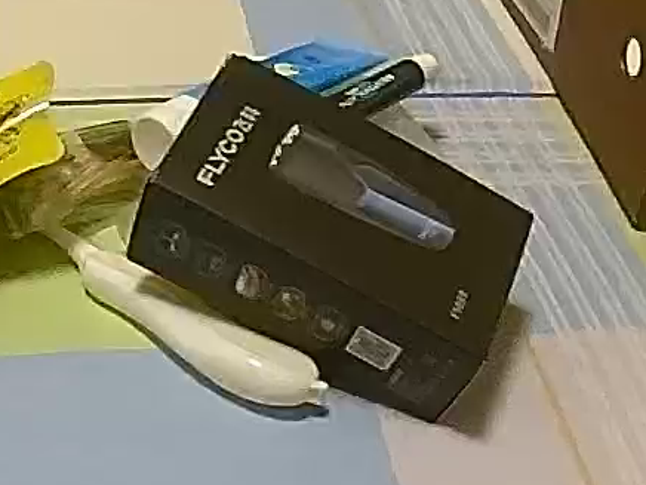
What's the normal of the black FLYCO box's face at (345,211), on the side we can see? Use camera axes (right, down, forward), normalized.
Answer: [0.32, -0.58, -0.74]
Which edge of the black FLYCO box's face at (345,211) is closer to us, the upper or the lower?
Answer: lower
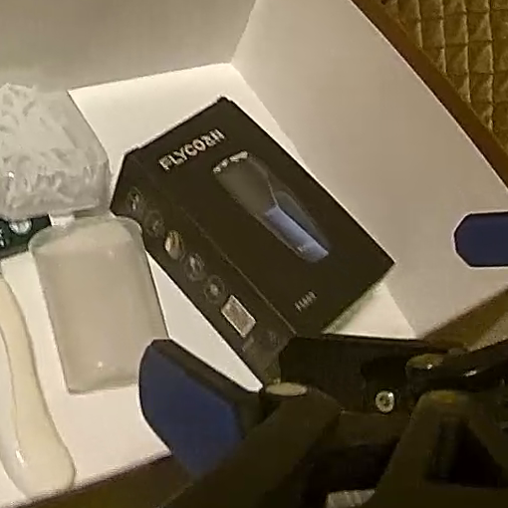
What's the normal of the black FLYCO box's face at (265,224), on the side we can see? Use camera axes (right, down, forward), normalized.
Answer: [0.35, -0.55, -0.76]
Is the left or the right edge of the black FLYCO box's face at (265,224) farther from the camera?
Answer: right
